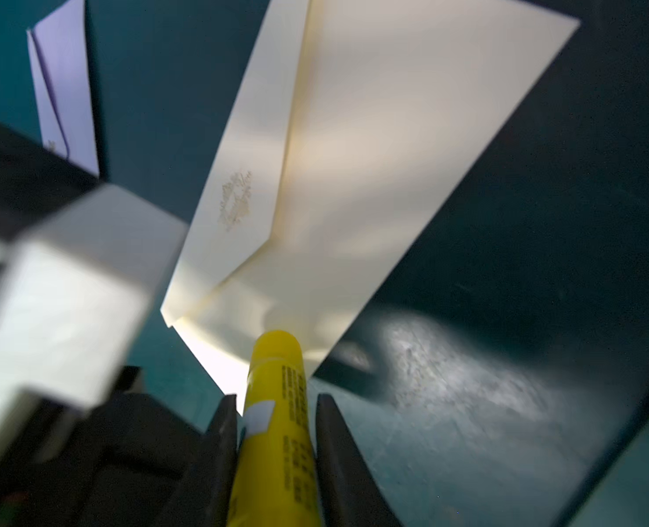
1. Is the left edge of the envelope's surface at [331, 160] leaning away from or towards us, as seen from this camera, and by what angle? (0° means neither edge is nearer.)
Away by 22 degrees
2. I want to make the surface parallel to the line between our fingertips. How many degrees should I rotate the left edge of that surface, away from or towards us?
Turn it towards us by 33 degrees
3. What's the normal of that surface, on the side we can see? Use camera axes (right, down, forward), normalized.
x=-0.39, y=0.19, z=-0.90
